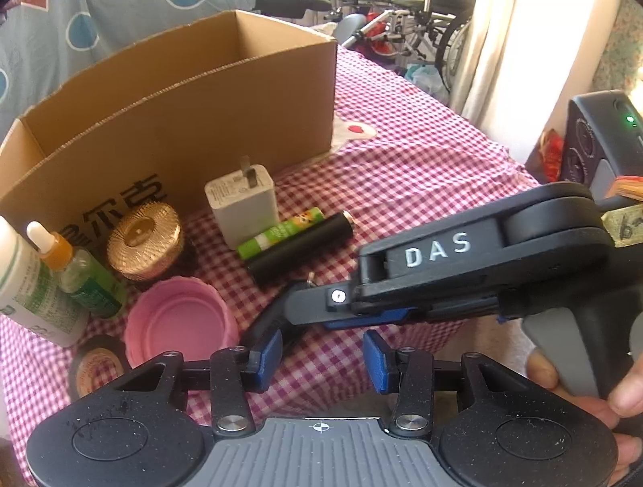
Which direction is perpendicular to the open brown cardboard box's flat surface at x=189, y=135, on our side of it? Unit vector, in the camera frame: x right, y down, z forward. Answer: x=0.53, y=0.70, z=-0.47
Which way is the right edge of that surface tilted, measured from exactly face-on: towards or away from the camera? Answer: Away.
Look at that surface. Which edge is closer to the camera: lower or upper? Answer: Upper.
